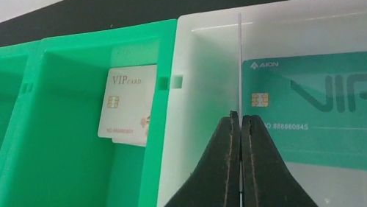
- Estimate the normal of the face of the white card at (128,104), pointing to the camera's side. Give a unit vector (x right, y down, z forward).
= x=-0.54, y=-0.08, z=-0.84
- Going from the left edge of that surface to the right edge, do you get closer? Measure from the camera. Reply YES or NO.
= YES
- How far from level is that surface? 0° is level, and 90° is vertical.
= 5 degrees
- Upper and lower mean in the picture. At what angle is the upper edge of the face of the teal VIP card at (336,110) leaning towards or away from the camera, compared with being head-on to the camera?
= Away by 3 degrees
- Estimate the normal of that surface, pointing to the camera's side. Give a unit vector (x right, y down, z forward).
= x=-0.56, y=-0.09, z=-0.83
